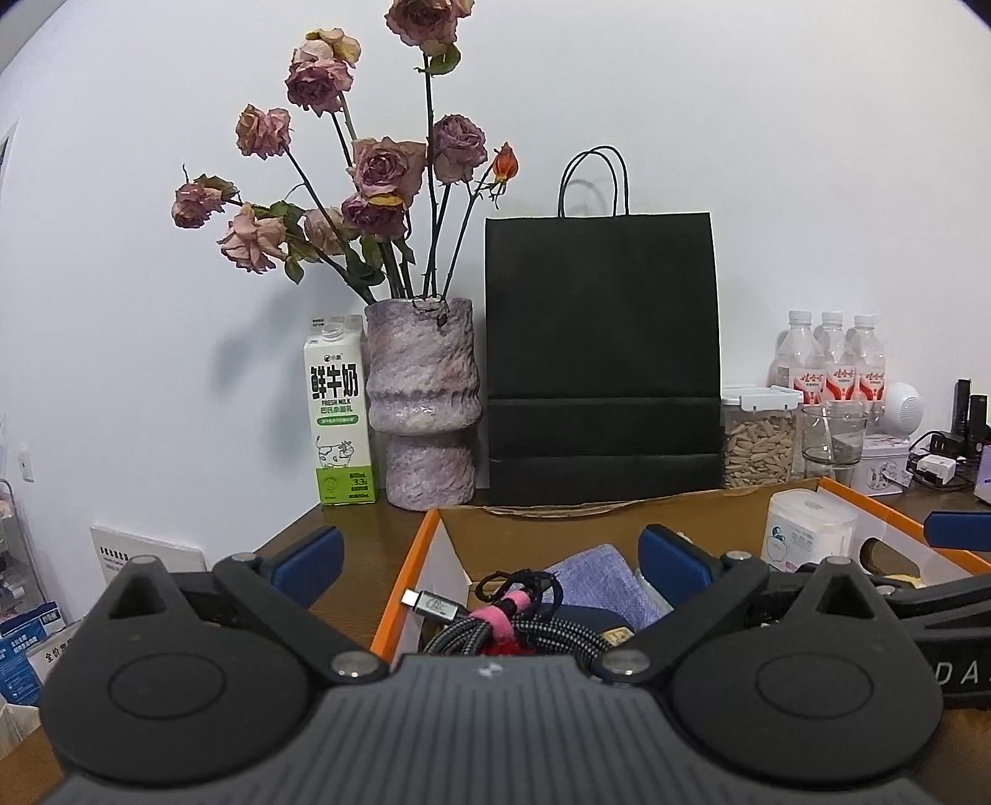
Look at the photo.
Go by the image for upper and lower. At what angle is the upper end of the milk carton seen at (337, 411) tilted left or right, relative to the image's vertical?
left by 6 deg
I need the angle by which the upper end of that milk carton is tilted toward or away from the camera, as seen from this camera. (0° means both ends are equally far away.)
toward by 6 deg
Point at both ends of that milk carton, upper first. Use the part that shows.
(330, 317) and (349, 504)
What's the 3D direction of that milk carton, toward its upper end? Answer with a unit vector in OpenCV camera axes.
x=-0.07, y=-0.99, z=-0.10
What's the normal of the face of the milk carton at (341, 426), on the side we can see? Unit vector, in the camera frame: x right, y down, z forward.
x=0.12, y=0.10, z=-0.99
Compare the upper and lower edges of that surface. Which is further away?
lower
